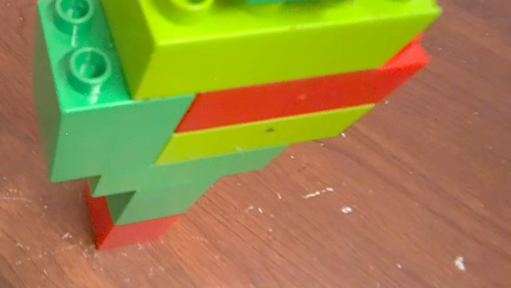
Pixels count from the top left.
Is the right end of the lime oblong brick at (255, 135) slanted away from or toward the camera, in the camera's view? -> away
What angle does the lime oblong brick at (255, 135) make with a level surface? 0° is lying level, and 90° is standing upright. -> 5 deg
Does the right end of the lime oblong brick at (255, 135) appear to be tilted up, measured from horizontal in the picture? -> yes
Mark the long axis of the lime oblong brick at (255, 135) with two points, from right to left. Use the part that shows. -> (376, 115) and (155, 152)
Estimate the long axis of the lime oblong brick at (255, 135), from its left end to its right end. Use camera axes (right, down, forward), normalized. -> x=0.87, y=-0.18, z=0.46
